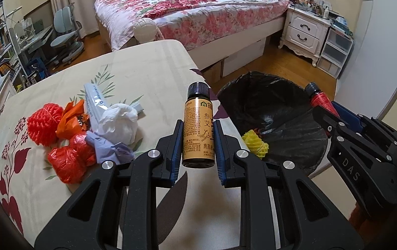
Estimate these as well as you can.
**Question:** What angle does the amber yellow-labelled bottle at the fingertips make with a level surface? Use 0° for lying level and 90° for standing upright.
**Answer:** 8 degrees

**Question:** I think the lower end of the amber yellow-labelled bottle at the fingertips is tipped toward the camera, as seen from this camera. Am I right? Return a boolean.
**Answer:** true

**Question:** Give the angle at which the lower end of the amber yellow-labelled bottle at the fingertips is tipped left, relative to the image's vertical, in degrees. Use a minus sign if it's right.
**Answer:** 1

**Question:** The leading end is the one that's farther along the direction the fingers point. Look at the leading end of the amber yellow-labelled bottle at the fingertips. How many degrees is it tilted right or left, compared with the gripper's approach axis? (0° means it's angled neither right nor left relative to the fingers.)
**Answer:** right by 2 degrees

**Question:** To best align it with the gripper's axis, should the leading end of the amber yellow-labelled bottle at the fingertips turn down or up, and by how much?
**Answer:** turn it down by 36 degrees

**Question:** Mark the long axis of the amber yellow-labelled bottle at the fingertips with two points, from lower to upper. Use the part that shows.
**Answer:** x=197, y=168 and x=199, y=81

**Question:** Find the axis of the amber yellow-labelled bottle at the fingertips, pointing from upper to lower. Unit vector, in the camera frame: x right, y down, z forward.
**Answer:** x=-0.02, y=0.91, z=-0.42

